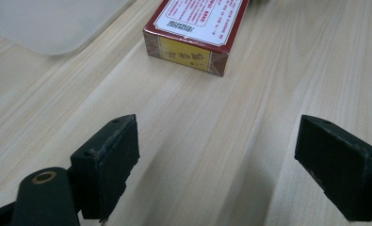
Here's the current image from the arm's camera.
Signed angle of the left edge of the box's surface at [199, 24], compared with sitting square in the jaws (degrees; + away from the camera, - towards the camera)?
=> -4
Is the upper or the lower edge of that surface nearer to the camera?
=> the lower edge
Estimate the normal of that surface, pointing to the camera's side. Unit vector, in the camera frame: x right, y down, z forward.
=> x=0.01, y=-0.43, z=-0.90
